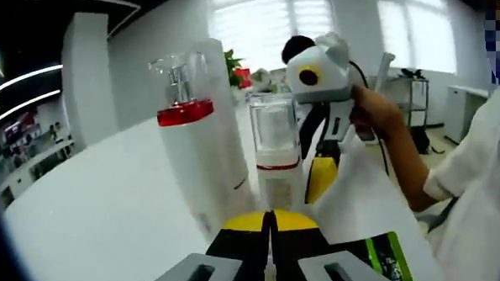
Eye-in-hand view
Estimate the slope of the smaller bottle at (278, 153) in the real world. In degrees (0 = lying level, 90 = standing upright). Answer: 82 degrees
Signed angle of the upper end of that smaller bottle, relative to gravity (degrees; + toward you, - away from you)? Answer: -8
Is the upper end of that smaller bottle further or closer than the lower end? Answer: closer
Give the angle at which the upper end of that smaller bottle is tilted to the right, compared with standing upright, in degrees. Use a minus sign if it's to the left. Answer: 0
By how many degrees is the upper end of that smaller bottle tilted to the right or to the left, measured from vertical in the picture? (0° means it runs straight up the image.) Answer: 7 degrees left
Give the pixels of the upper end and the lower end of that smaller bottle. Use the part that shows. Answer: (270, 94) and (284, 213)
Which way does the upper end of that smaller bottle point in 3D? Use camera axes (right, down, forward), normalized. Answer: x=-0.15, y=-0.97, z=-0.21
